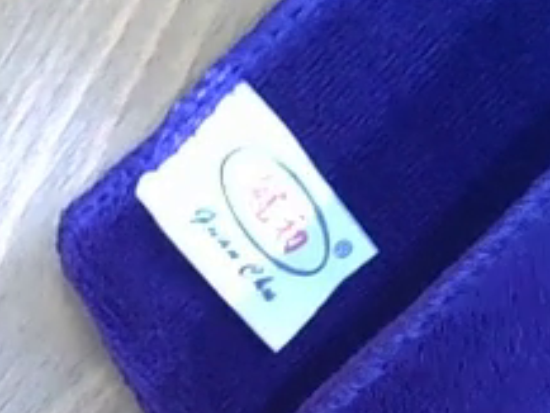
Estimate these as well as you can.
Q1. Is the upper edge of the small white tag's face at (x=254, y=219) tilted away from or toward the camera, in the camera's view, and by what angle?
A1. 5 degrees toward the camera.

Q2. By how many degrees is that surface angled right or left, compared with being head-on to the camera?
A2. 4 degrees right.

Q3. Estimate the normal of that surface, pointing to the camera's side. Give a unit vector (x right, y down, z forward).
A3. (0.09, 0.07, -0.99)

